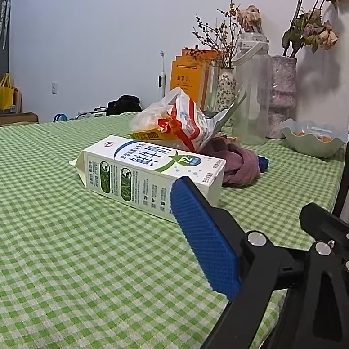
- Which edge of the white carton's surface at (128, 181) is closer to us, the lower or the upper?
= Upper
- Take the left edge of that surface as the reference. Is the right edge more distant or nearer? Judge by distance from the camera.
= Nearer
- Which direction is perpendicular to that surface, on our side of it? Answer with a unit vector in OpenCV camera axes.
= (-0.44, 0.42, -0.80)
